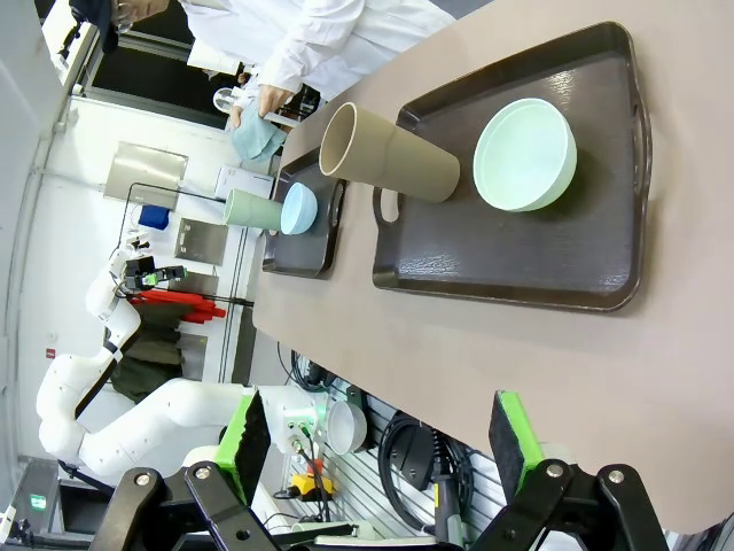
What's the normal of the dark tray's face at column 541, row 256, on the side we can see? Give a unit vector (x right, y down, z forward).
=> x=-0.84, y=-0.16, z=-0.51
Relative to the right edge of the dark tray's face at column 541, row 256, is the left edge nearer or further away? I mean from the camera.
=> Further away
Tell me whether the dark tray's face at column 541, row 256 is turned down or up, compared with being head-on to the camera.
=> Up
